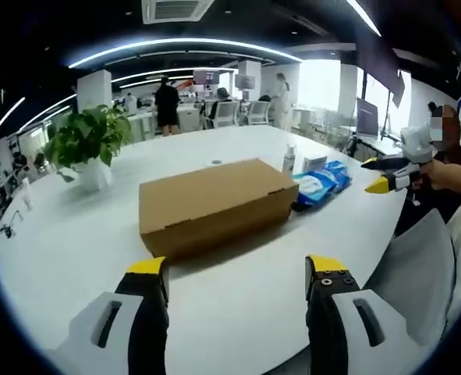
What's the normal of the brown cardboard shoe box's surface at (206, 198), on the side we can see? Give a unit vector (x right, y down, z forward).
[-0.02, -0.84, -0.55]
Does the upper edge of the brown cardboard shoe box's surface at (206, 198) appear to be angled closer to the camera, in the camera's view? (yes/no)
no
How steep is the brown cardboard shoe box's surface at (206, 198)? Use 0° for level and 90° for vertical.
1°
